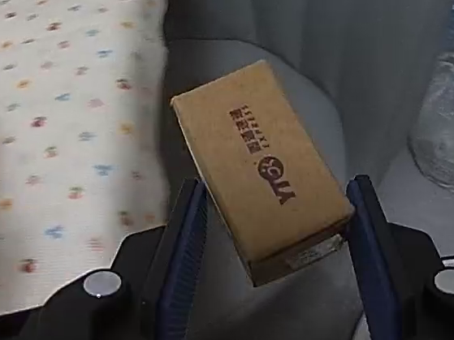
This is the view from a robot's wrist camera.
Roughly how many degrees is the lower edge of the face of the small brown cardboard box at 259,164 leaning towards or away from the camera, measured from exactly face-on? towards the camera by 25 degrees
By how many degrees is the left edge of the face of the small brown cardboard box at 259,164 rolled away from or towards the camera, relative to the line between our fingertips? away from the camera by 2 degrees
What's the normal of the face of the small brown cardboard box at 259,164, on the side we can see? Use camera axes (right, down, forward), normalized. [-0.11, -0.40, -0.91]
